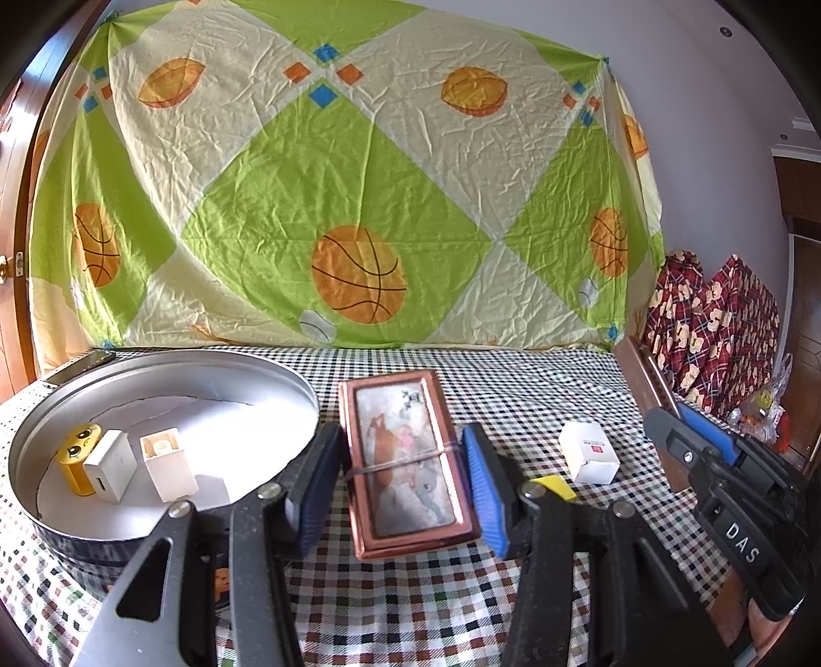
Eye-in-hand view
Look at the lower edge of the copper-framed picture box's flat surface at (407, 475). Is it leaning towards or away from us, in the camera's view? towards
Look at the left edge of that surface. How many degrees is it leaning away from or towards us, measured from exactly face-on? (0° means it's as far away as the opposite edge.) 3° towards
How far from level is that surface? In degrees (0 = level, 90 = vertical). 35°
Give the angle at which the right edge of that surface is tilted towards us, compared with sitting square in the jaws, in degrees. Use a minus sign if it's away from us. -1
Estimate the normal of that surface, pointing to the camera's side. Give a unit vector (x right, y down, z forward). [0.06, -0.63, -0.77]
